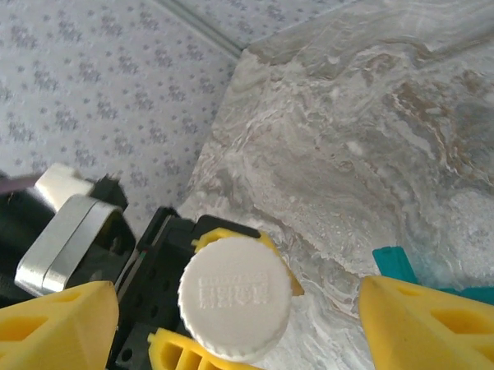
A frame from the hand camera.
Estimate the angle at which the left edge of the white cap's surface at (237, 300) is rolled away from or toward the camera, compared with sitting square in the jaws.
Away by 2 degrees.
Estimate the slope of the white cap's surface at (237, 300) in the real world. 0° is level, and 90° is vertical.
48 degrees.
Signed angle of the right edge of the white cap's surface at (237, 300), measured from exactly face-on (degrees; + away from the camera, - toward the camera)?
-2
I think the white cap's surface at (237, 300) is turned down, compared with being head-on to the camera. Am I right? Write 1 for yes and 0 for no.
0
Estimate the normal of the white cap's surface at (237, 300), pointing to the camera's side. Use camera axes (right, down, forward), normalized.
(-0.01, -0.47, -0.89)
